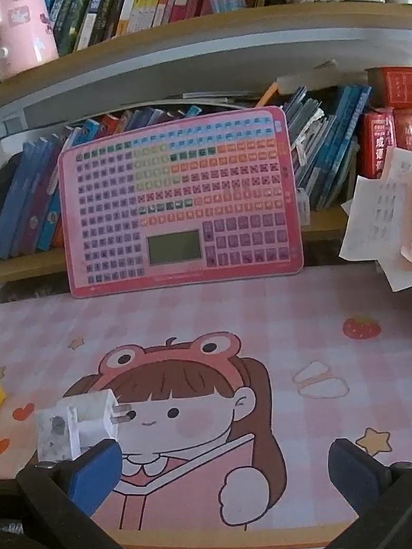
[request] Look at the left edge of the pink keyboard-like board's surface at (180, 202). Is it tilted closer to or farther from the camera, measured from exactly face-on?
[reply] farther
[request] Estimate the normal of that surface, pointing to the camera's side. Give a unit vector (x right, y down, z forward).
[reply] (-0.20, 0.04, -0.98)
